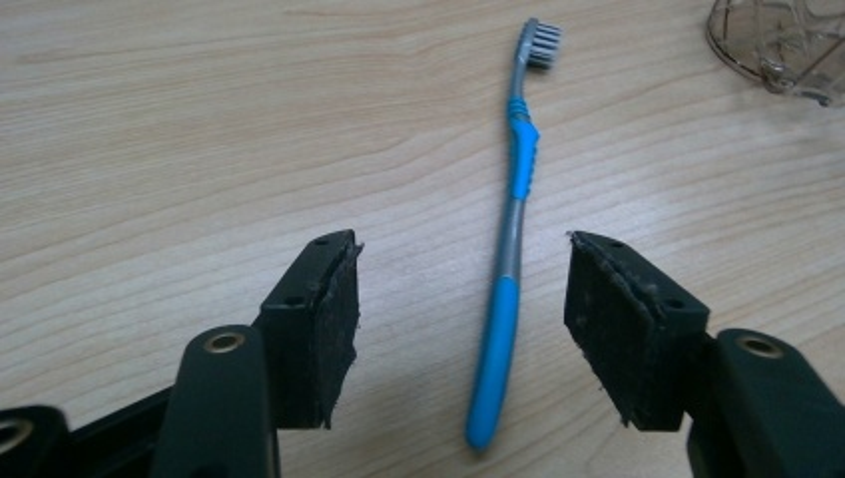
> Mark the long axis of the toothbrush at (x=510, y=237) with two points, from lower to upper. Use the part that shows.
(x=489, y=451) and (x=530, y=18)
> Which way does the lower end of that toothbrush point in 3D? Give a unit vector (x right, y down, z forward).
x=-0.18, y=0.86, z=-0.47
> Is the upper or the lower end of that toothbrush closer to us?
lower
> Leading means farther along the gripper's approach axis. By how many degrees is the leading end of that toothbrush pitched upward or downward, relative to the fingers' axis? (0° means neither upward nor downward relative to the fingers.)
44 degrees up
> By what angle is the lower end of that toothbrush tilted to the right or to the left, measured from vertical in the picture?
5 degrees left
